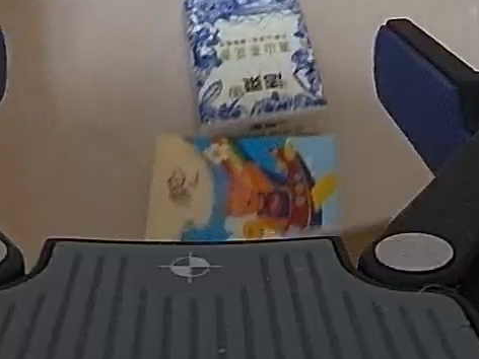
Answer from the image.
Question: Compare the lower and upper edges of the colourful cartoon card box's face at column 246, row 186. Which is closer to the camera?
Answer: Lower.

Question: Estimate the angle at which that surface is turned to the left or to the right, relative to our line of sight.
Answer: Right by 5 degrees.

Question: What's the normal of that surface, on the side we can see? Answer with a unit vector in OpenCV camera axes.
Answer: x=0.07, y=-0.35, z=-0.93

